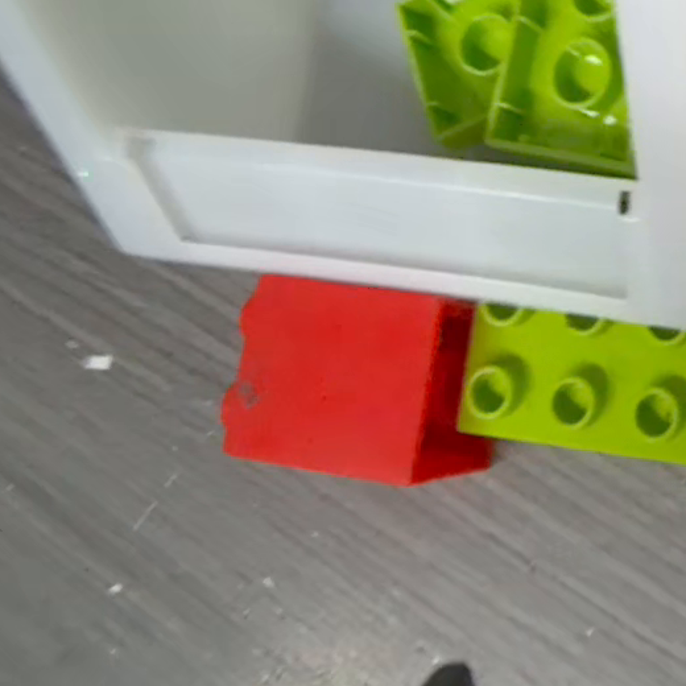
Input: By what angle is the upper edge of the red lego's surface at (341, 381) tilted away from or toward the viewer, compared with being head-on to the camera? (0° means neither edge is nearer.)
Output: Away by 2°.
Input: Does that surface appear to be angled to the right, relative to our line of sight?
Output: No.
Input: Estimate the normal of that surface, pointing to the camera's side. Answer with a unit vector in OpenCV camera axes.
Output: [-0.54, -0.06, -0.84]
